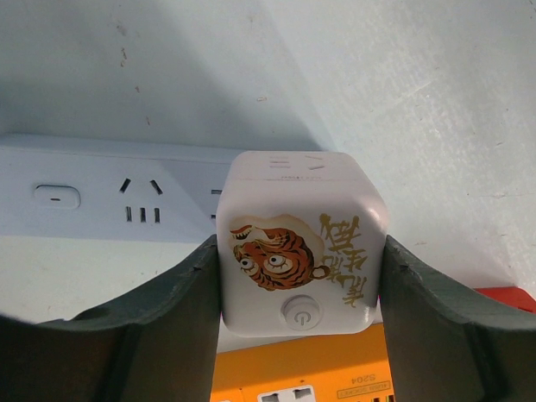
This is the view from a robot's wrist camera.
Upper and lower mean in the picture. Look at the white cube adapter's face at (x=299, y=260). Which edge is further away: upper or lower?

Lower.

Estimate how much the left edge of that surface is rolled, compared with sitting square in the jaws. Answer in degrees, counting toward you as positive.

4

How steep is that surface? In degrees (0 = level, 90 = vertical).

5 deg.

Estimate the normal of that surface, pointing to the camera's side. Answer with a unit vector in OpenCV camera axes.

(-0.03, 0.33, -0.94)

